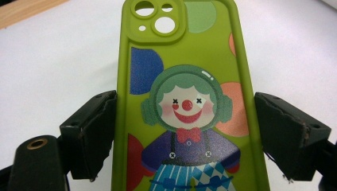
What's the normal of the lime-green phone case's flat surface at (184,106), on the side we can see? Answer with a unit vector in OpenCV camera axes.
x=0.00, y=-0.28, z=-0.96

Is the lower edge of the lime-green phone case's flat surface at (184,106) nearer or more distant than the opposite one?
nearer

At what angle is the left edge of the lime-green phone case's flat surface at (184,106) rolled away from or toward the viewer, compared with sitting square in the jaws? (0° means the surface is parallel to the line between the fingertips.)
0°

